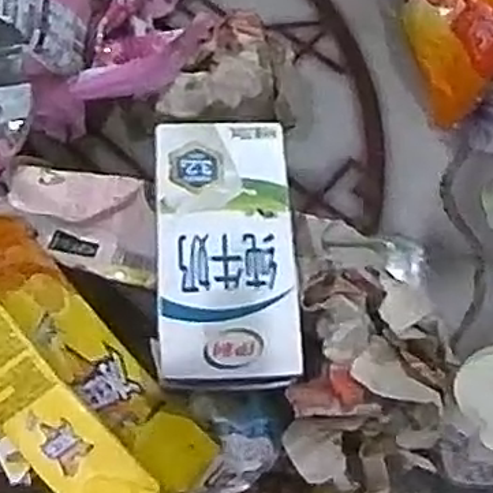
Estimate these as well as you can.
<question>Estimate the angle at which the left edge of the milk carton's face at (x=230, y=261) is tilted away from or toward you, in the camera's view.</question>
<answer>4 deg toward</answer>
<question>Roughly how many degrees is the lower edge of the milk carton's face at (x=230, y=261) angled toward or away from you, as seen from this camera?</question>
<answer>16 deg toward</answer>
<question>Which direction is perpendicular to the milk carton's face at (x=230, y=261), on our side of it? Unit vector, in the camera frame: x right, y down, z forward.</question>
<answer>[0.08, -0.28, -0.96]</answer>
